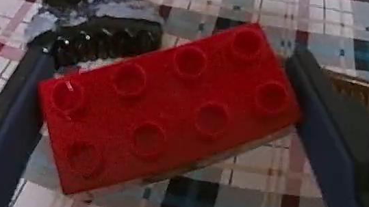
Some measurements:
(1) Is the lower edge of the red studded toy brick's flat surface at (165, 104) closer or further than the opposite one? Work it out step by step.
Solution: Normal (right, down, forward): (0.06, -0.33, -0.94)
Result: Closer
